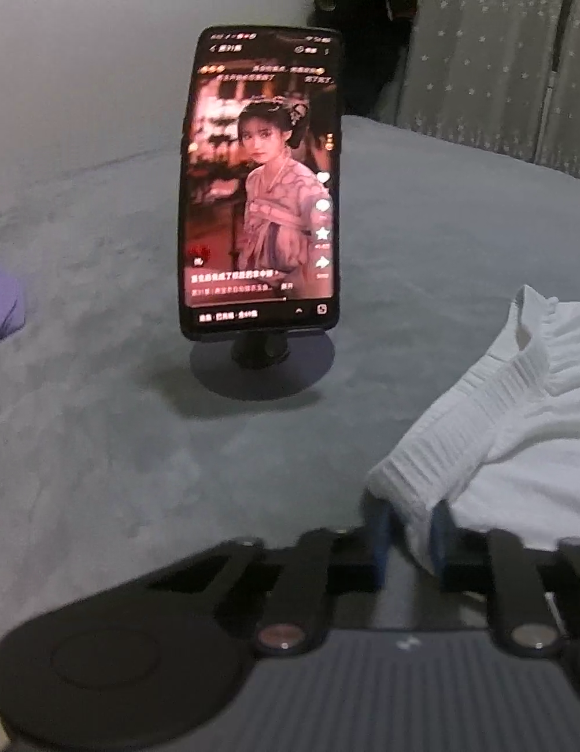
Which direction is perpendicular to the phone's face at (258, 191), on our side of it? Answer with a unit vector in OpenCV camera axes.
(0.15, 0.18, -0.97)
